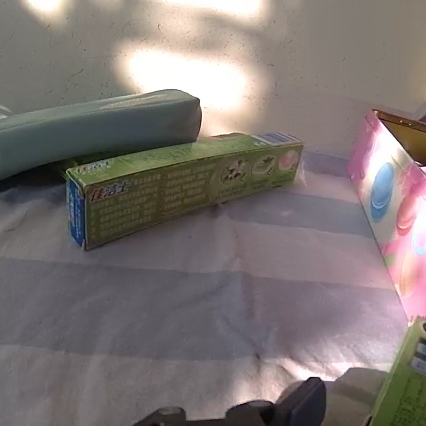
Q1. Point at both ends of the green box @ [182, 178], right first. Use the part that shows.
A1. [303, 151] and [65, 215]

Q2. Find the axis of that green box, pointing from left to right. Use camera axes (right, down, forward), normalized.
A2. x=0.74, y=-0.24, z=0.63

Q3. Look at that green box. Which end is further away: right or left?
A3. the right end

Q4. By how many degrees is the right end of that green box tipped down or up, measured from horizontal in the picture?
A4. 15 degrees up

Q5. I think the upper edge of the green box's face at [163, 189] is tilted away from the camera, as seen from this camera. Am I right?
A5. no

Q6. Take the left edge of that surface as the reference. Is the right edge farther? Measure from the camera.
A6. yes

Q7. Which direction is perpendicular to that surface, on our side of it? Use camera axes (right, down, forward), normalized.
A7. x=0.66, y=0.40, z=-0.63

